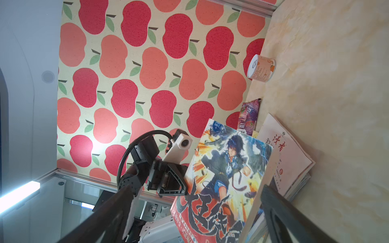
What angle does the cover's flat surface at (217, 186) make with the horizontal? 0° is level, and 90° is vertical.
44°
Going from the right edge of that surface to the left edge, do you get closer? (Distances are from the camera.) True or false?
false
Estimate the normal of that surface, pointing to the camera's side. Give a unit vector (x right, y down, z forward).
(-0.66, -0.30, -0.69)
